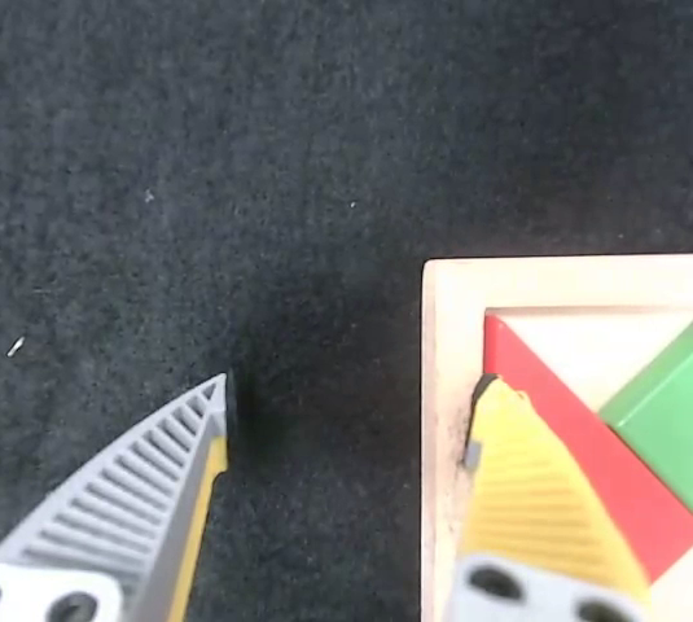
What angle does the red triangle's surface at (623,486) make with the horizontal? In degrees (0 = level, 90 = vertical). 2°
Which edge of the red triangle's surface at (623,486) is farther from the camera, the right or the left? right
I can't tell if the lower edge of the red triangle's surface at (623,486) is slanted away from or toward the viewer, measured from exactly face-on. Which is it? away
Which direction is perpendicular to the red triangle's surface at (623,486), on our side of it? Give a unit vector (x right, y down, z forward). [0.19, 0.12, -0.97]
